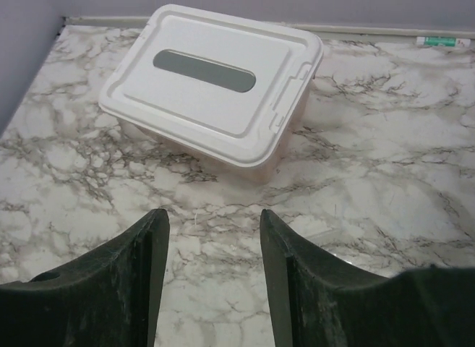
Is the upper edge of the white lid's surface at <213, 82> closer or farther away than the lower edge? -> farther away
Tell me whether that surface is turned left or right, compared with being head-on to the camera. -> left
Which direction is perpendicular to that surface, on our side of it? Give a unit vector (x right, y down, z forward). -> [-0.20, -0.37, -0.91]
